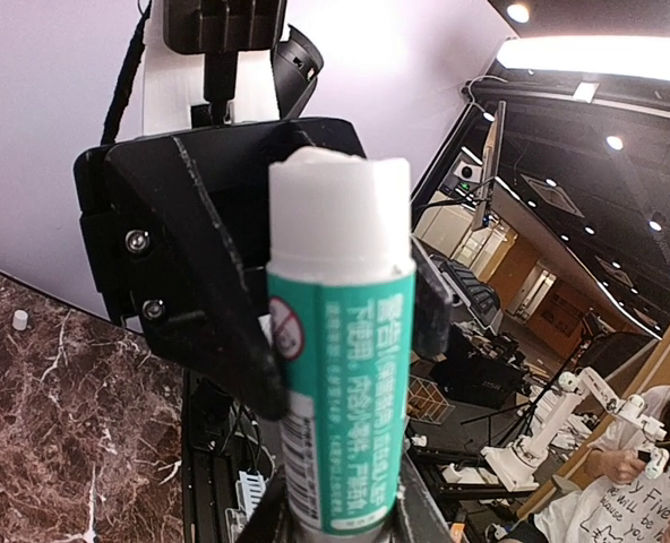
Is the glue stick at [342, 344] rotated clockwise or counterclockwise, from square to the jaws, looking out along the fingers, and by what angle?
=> 0 degrees
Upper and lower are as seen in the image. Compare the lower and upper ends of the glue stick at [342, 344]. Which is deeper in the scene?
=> Lower
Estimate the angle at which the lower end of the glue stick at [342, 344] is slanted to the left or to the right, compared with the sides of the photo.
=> 1 degree right
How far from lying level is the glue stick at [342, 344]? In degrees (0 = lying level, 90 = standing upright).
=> 58 degrees
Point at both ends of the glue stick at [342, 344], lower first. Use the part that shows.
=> [346, 542] and [336, 146]
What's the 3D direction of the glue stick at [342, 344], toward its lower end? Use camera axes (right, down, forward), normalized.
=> (0.03, 0.96, 0.27)
